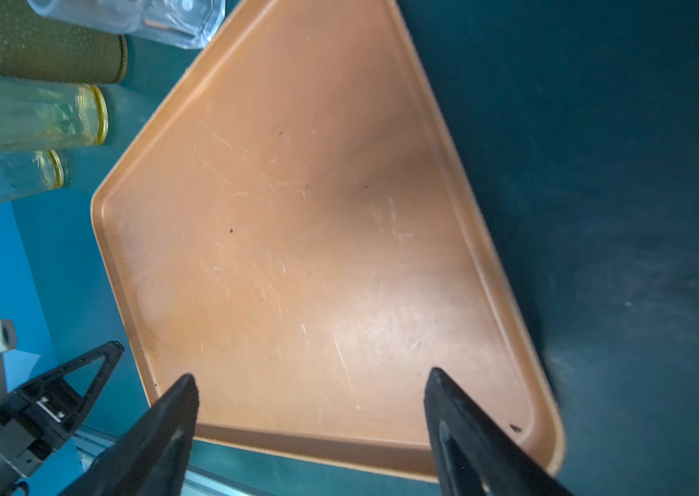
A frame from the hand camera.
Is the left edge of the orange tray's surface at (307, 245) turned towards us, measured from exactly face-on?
no
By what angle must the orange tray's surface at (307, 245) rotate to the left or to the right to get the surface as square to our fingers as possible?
turn it right by 35 degrees
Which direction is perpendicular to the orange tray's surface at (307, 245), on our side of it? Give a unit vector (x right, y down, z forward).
[-0.42, 0.22, -0.88]
